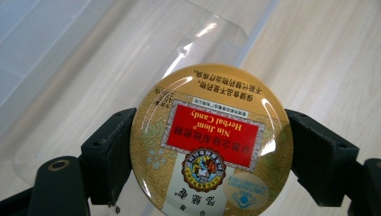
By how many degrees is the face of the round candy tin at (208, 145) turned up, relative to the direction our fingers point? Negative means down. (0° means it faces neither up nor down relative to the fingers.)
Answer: 23
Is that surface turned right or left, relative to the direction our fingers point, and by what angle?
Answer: 0°
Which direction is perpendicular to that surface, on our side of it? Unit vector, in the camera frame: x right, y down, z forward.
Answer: x=0.00, y=-0.08, z=-1.00
